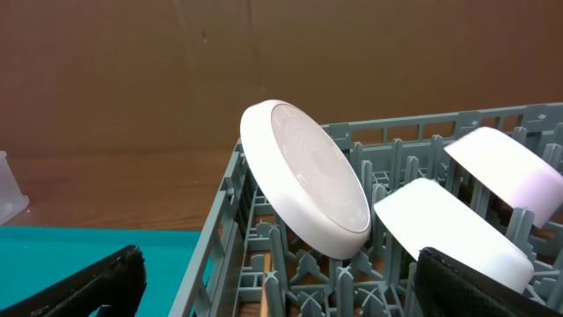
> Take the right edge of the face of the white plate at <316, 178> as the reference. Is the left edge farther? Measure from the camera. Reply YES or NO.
NO
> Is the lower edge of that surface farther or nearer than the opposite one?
nearer
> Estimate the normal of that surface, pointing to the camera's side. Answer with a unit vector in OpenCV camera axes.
(0.71, -0.54, -0.45)
